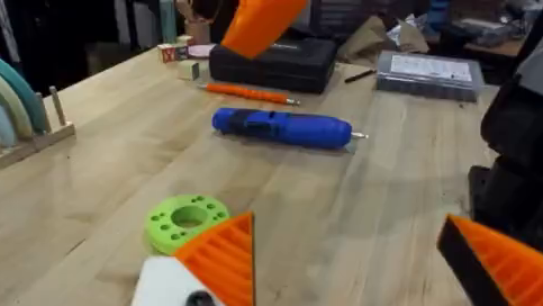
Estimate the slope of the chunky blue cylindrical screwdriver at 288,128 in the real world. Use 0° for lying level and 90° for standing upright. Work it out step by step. Ends: right 366,139; left 213,117
Axis, left to right (right, down, forward): x=0.97, y=0.15, z=-0.20
Up: x=0.06, y=-0.87, z=-0.48
Result: 1 degree
